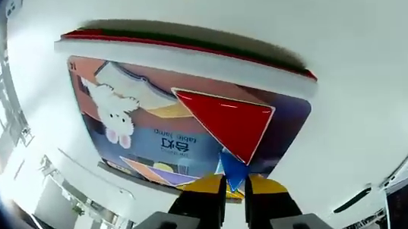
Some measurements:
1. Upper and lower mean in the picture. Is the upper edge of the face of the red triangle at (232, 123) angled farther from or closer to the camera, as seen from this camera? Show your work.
Normal (right, down, forward): [-0.15, 0.61, -0.78]
Result: closer to the camera
